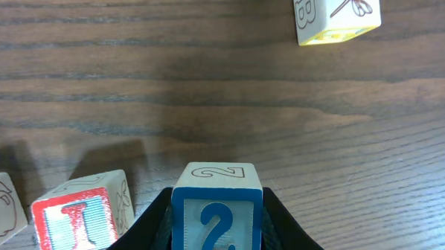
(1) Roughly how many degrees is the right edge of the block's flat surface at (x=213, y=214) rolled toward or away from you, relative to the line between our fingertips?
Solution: 0 degrees
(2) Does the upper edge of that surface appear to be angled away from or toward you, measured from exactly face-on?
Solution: toward
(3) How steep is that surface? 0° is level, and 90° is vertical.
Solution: 7 degrees
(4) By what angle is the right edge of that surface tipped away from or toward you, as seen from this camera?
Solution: 0 degrees
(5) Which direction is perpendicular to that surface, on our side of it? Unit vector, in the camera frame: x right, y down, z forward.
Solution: x=0.04, y=0.08, z=-1.00
